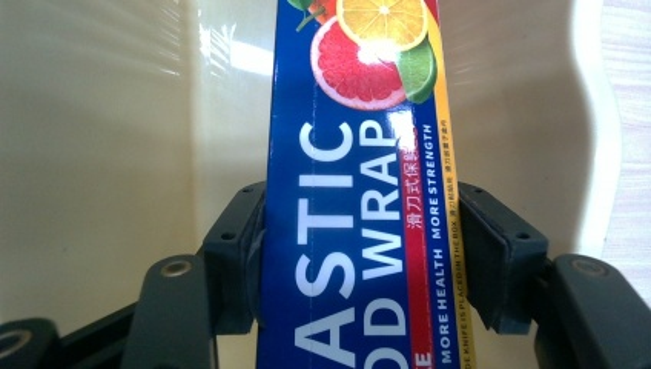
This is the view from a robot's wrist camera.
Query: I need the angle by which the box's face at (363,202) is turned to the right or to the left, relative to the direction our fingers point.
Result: 3 degrees right
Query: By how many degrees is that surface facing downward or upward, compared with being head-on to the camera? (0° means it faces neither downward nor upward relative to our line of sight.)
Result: 10 degrees up
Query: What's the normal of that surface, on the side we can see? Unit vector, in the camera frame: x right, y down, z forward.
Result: (0.04, -0.22, -0.98)
